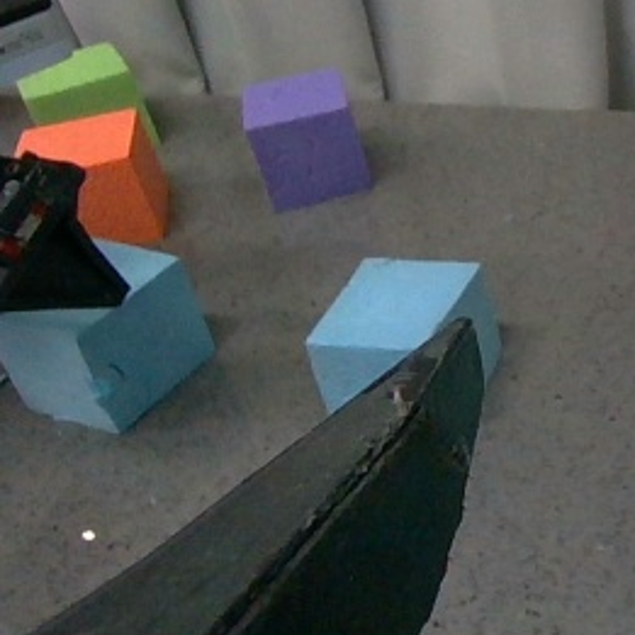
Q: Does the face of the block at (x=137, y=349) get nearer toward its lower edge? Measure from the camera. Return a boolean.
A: false
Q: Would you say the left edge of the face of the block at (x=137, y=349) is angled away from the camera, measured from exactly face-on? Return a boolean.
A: false
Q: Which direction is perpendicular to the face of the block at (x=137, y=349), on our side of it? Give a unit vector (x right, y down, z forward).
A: (0.76, 0.24, -0.60)
